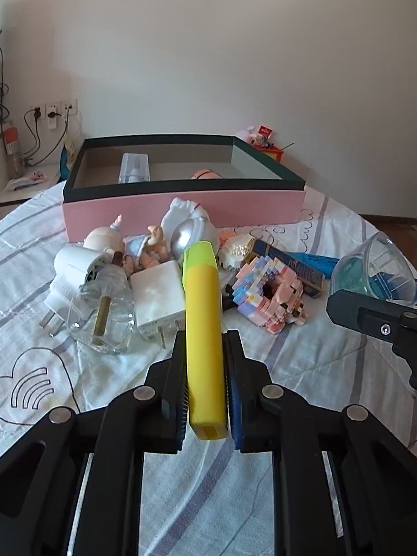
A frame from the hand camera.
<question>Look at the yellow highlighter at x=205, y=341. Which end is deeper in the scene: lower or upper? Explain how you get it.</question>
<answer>Ends: lower x=209, y=440; upper x=201, y=241
Axis, upper to lower (right, down, forward): (0.04, 0.68, -0.74)
Result: the upper end</answer>
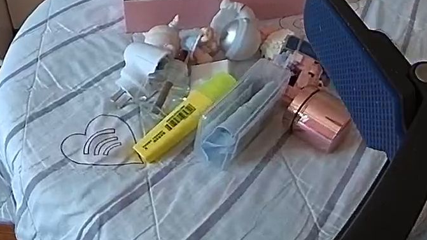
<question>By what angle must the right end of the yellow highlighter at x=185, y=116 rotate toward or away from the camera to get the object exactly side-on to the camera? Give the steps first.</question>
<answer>Ends: right x=228, y=72; left x=140, y=157
Axis, left to right (right, down, forward): (0.66, -0.73, 0.17)
Result: turn it toward the camera by 8°</answer>
